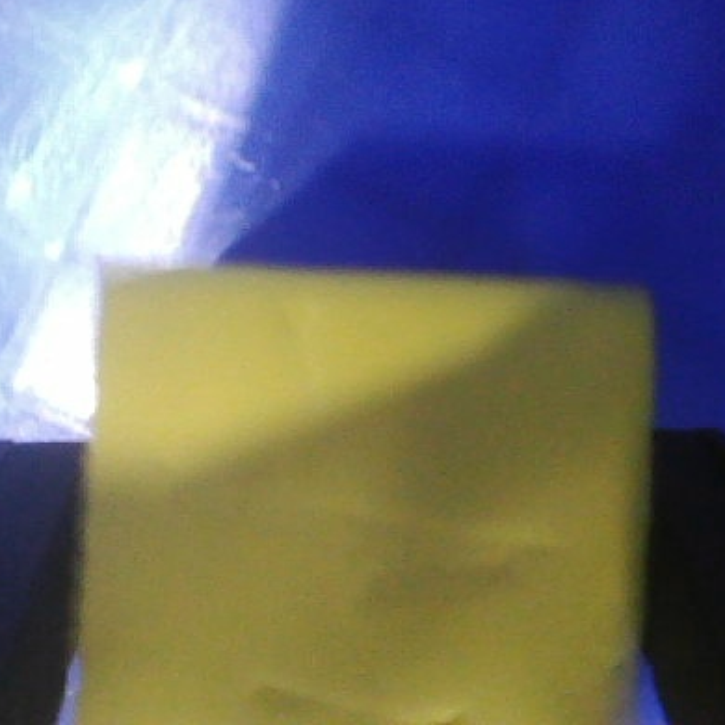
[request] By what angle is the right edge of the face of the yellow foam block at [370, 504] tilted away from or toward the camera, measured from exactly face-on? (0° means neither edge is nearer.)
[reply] away by 3 deg
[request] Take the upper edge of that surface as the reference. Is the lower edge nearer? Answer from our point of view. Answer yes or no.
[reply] no
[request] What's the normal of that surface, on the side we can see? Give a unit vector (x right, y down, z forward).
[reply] (0.05, 0.12, -0.99)
